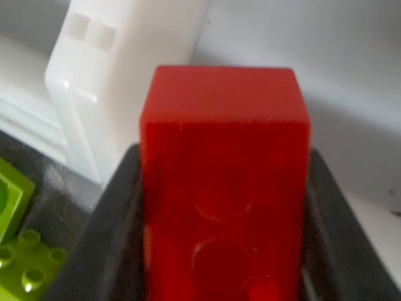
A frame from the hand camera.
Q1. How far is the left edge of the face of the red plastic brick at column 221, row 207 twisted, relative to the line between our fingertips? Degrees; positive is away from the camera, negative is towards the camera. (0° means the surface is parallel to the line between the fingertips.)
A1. 0

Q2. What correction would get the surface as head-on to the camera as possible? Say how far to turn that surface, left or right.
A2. 0 degrees

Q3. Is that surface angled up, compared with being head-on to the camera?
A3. no

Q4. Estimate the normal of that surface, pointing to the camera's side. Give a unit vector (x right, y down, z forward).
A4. [-0.04, 0.53, -0.85]

